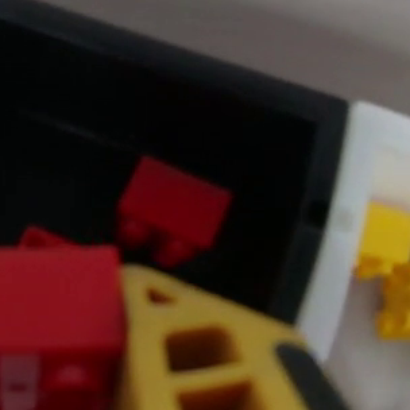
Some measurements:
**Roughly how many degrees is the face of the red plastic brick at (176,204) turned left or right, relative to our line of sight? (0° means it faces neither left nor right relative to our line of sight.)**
right by 8°

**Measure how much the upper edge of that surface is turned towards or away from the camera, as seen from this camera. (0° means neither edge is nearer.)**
away from the camera by 5°

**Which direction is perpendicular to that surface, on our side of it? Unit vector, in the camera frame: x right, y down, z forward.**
[0.19, -0.08, -0.98]

